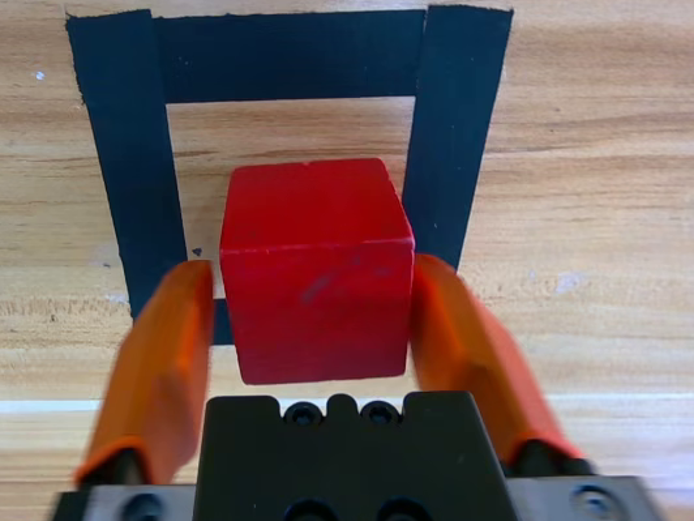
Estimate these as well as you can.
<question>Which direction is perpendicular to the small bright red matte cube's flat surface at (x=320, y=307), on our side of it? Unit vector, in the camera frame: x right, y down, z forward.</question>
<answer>(0.10, 0.56, -0.82)</answer>
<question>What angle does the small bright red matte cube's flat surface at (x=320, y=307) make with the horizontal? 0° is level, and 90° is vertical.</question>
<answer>1 deg.</answer>
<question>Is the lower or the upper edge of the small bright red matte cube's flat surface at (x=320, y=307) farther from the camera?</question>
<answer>The lower edge.</answer>
